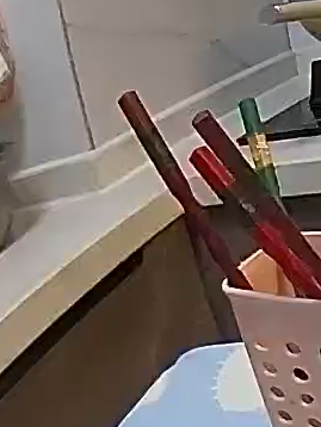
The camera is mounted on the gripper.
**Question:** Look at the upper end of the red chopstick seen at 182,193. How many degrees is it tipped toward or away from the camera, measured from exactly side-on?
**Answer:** Toward by 7 deg

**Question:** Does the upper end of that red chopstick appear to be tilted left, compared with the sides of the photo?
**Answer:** Yes

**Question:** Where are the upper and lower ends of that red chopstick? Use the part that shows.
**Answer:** 125,93 and 243,292

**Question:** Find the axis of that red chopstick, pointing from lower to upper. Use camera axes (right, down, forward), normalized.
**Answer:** x=-0.55, y=-0.83, z=-0.12

